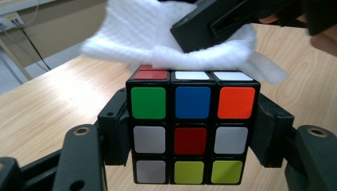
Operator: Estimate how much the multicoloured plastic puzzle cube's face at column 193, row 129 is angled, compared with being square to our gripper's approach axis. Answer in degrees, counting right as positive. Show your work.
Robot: Normal (right, down, forward): x=-0.03, y=0.28, z=-0.96
Fingers: x=0.00, y=-0.30, z=0.95
Result: -2
